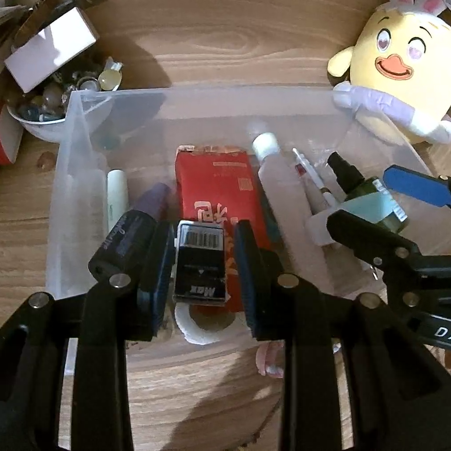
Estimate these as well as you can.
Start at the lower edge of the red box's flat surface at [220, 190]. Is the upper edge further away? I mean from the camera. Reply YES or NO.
YES
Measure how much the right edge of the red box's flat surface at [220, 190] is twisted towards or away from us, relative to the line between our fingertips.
6 deg away from us
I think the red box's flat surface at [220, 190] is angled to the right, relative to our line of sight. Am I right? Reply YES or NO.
YES
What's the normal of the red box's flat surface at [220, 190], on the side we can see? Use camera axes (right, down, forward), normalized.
(0.18, -0.36, -0.92)
